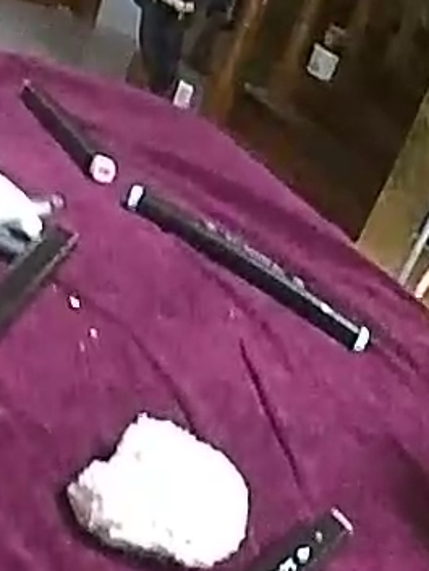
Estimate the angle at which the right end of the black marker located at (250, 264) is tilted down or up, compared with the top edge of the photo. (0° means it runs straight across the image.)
33 degrees down
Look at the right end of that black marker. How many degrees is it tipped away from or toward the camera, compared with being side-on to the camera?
1 degree toward
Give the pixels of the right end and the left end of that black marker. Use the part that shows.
(367, 346) and (128, 191)
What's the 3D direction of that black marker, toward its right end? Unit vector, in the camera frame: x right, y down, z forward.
x=0.87, y=0.50, z=-0.03
